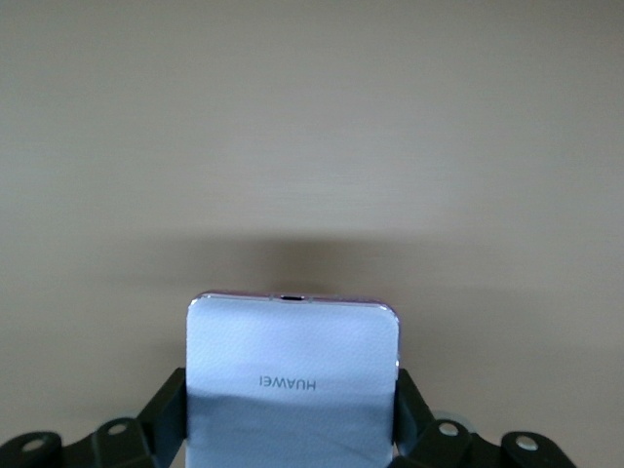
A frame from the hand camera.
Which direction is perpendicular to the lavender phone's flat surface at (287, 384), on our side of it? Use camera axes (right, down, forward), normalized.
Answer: (-0.06, 0.03, -1.00)
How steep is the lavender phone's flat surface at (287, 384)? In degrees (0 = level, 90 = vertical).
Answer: 3 deg
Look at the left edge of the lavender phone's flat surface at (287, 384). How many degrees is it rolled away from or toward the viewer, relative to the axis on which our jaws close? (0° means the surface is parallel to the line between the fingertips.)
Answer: Away by 3 deg
